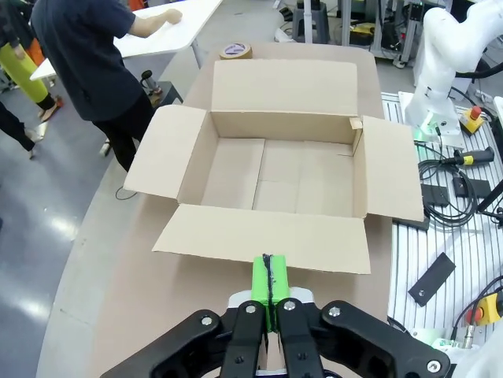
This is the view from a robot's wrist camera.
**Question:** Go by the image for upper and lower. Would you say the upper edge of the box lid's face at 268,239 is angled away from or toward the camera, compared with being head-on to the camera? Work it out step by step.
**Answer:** Normal (right, down, forward): (-0.03, -0.87, -0.50)
Result: away from the camera

